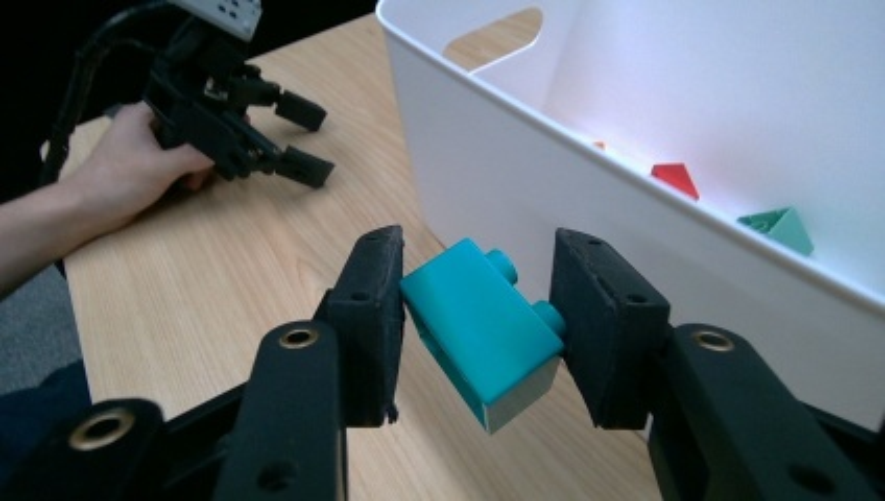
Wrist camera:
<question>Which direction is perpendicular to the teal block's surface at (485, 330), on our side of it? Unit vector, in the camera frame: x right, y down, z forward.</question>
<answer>(-0.08, -0.54, -0.84)</answer>
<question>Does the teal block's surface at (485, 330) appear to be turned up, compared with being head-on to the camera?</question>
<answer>yes</answer>
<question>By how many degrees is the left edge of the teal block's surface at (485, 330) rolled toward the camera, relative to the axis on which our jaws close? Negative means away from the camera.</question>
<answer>-5</answer>
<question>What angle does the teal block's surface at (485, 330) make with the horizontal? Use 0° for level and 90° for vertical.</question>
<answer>8 degrees</answer>
